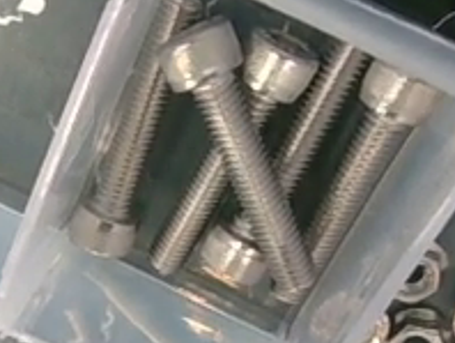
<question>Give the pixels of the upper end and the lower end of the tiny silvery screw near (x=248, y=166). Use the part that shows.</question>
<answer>(x=190, y=29) and (x=304, y=299)</answer>
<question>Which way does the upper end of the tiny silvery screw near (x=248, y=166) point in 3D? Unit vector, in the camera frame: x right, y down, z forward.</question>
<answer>x=-0.39, y=-0.87, z=-0.29</answer>
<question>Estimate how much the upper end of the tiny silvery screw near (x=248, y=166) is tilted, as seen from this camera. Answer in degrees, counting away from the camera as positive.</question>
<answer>-17</answer>
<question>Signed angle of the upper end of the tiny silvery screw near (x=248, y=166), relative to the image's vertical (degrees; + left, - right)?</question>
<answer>23</answer>
